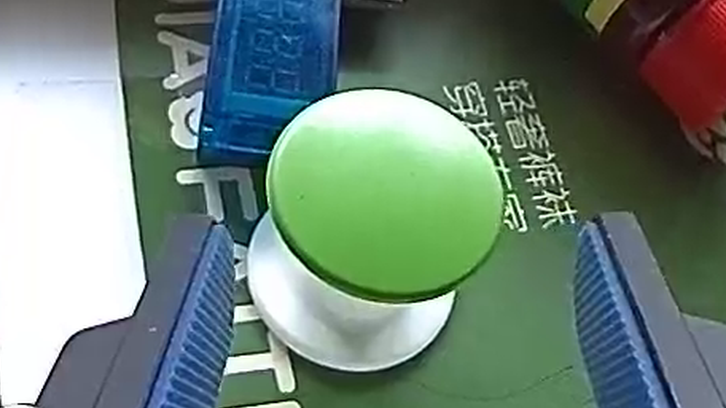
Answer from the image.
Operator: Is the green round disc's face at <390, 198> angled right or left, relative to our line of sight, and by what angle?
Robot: right by 15 degrees
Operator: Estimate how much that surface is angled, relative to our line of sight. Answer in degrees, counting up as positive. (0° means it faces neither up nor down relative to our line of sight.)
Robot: 28
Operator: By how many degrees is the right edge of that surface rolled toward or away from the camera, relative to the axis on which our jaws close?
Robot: away by 13 degrees
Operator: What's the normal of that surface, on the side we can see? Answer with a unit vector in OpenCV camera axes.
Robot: (0.21, -0.45, -0.87)
